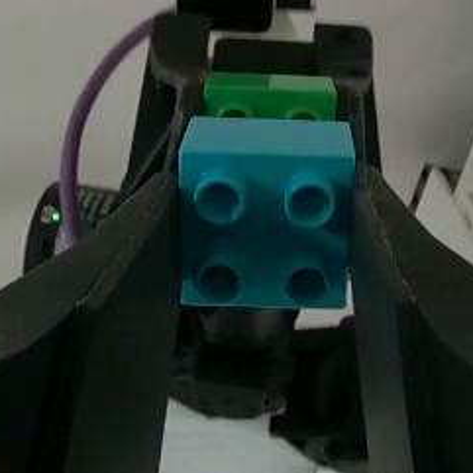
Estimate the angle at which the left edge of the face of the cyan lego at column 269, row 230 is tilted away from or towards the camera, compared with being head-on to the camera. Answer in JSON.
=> {"direction": "away", "degrees": 1}
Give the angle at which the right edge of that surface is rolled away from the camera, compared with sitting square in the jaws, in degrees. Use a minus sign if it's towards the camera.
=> 1
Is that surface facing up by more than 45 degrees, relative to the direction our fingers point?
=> no
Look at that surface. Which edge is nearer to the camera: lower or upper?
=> upper
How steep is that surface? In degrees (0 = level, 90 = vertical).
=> 87 degrees
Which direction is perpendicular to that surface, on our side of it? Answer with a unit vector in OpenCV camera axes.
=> x=-0.05, y=0.43, z=-0.90
